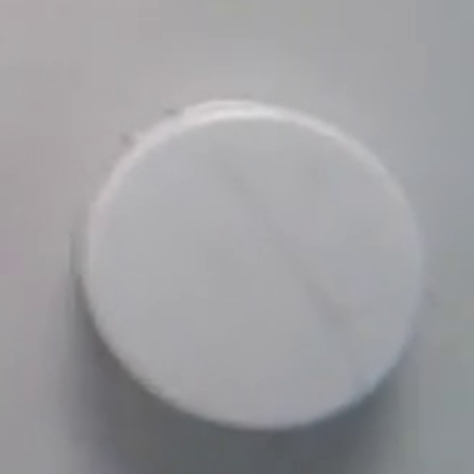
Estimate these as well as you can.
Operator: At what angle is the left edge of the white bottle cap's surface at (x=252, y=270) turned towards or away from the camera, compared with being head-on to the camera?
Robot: 8 degrees towards
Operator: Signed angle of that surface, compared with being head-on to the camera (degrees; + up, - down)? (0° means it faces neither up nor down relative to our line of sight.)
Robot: -4
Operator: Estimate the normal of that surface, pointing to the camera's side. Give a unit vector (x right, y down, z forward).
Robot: (0.12, 0.05, -0.99)
